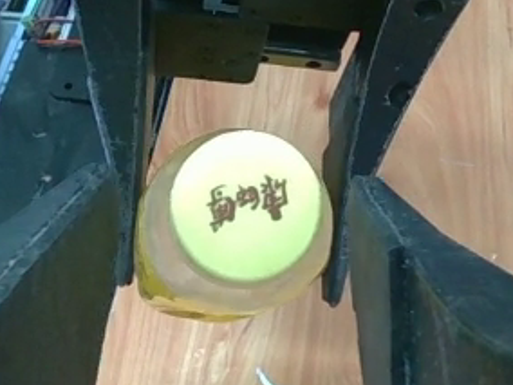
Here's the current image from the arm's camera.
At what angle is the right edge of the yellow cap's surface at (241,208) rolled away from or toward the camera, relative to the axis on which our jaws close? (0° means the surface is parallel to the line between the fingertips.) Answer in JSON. {"direction": "away", "degrees": 3}
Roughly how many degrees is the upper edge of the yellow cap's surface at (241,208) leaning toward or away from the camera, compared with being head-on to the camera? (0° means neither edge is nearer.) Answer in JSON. {"direction": "away", "degrees": 5}
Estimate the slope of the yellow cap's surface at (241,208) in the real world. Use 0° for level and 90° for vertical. 22 deg
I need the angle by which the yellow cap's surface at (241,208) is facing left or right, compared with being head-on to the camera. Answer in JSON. {"direction": "right", "degrees": 1}
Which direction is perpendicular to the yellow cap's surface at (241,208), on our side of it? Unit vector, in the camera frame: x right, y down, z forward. (0.03, -0.11, -0.99)
